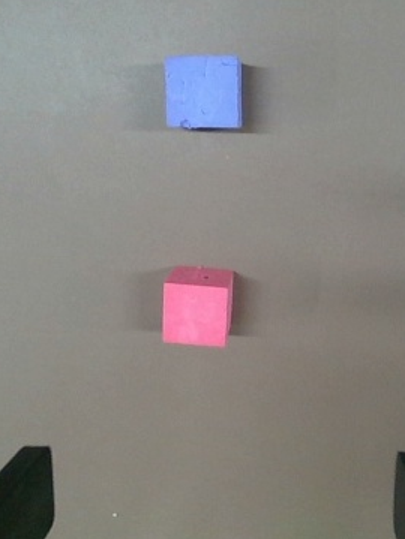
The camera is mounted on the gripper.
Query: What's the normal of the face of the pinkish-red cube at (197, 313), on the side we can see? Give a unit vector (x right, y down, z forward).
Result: (-0.15, 0.25, -0.96)
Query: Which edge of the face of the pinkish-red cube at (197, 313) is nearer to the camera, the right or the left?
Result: Right.
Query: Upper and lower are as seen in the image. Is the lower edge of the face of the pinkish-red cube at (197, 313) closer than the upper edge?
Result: No.
